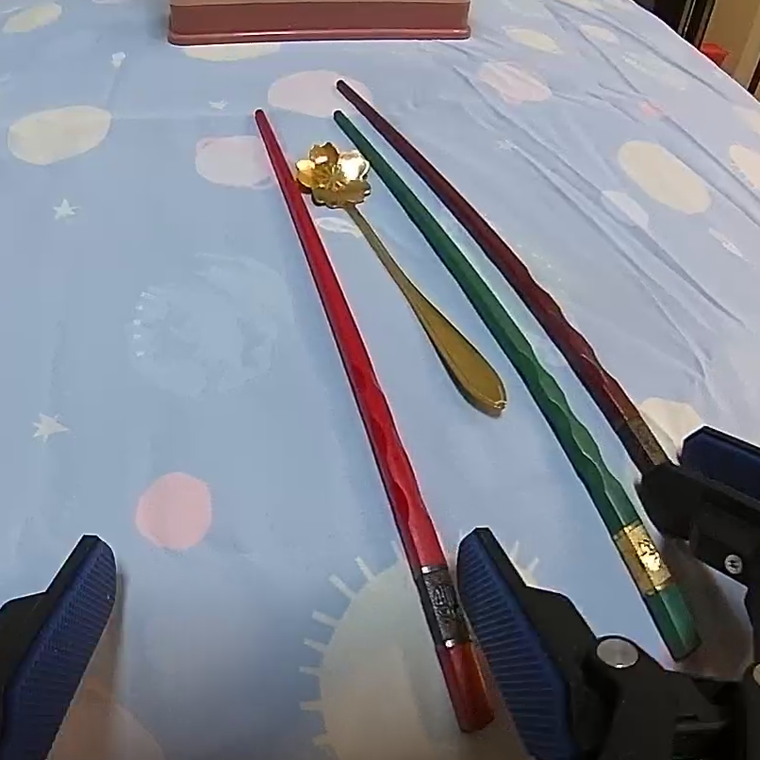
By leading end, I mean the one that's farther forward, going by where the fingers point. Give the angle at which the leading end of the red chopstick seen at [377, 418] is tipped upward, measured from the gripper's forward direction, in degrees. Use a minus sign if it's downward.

40

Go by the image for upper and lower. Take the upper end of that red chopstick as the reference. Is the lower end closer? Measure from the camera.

yes

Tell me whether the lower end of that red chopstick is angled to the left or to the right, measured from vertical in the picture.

right

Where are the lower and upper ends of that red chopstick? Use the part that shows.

[479, 730] and [258, 110]

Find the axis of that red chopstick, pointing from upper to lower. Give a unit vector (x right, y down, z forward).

[0.31, 0.81, -0.51]

